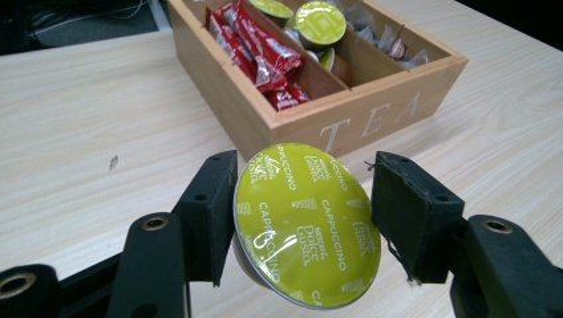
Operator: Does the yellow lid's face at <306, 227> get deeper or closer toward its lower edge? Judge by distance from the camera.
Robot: closer
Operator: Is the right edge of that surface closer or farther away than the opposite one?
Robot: farther away
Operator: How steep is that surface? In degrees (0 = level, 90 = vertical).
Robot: 12°
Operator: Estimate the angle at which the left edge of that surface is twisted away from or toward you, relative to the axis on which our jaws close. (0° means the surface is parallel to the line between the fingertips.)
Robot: toward me by 16°
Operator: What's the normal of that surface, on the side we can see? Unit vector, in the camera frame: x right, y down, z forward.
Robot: (0.28, -0.55, -0.79)
